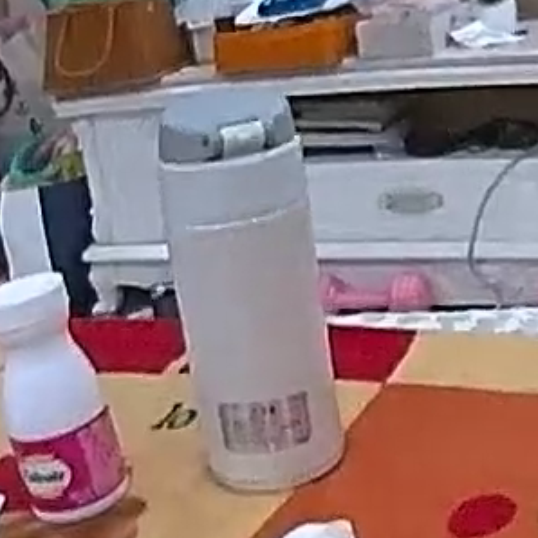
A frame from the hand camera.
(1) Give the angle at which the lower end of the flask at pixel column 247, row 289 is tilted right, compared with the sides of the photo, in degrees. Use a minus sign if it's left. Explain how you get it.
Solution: Ends: lower column 281, row 492; upper column 221, row 86
Result: 8
